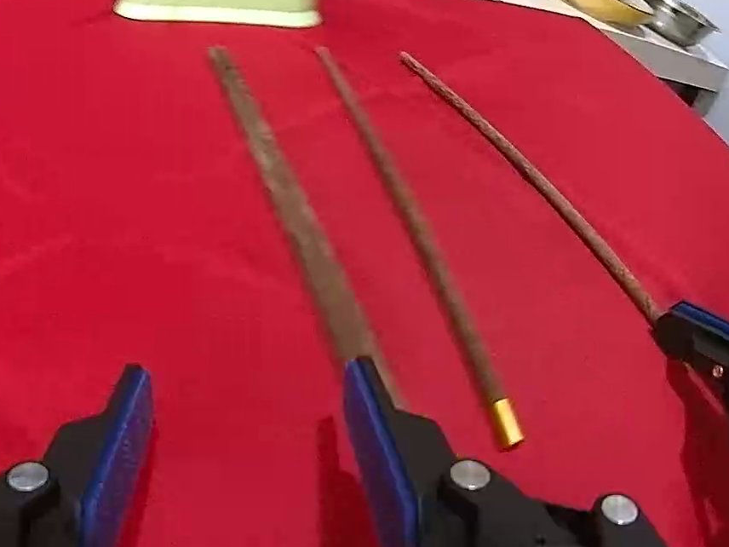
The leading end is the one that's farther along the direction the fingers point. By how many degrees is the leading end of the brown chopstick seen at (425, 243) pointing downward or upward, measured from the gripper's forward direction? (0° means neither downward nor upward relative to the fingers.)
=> up by 33°
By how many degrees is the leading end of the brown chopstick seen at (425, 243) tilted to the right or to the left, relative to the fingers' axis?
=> left by 10°
